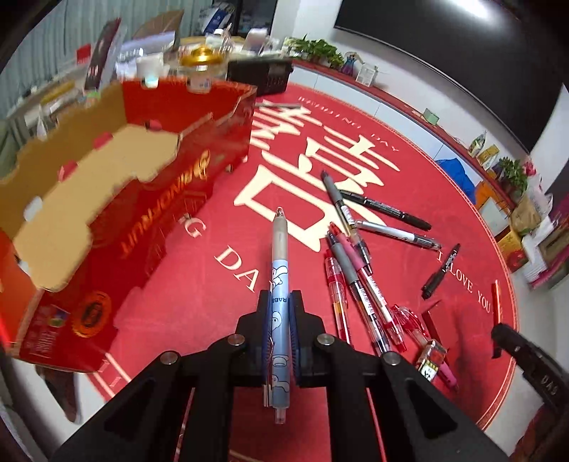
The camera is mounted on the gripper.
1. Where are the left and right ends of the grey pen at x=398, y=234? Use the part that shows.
x=355, y=222 and x=441, y=247
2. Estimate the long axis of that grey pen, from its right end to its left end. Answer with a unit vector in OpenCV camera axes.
(-0.98, -0.21, -0.05)
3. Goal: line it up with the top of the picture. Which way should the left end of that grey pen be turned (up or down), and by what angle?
Turn it 16° down
